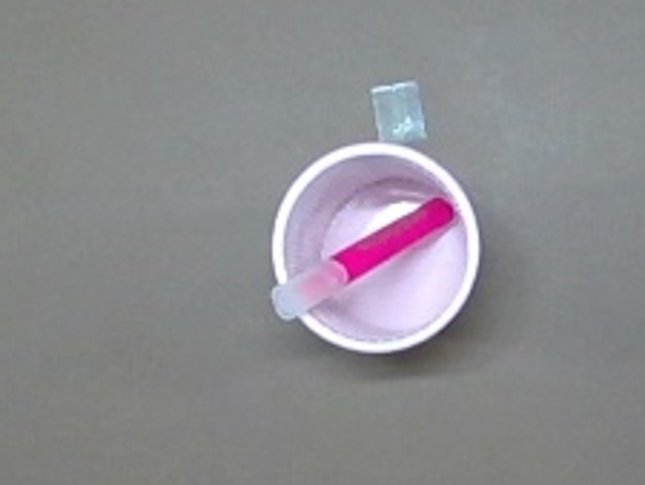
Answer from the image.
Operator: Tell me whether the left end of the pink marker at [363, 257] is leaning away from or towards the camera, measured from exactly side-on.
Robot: Towards the camera.
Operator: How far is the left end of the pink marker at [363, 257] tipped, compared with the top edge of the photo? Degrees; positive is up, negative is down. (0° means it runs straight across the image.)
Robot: -30
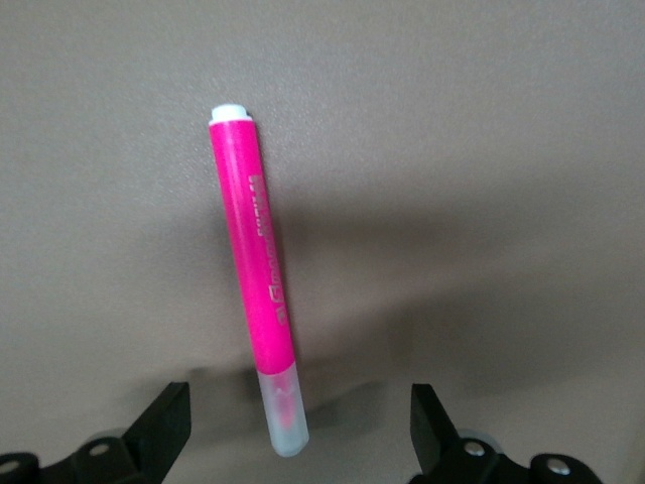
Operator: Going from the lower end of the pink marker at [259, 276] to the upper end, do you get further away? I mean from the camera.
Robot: No.
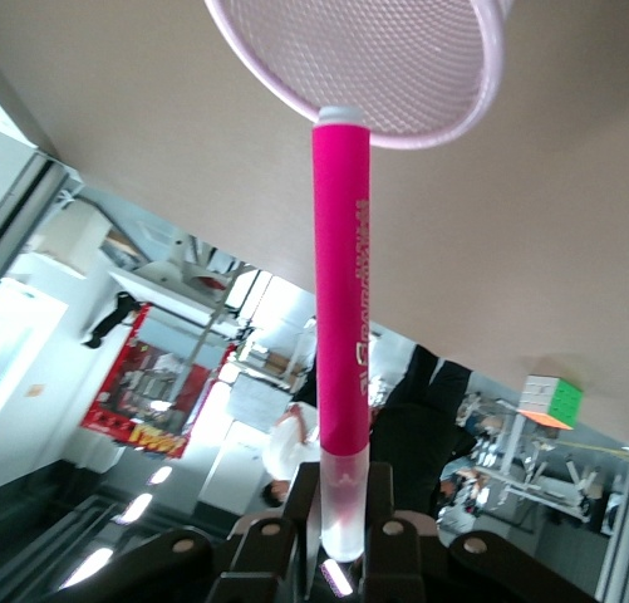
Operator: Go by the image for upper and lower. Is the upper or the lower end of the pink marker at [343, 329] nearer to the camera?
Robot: The upper end.
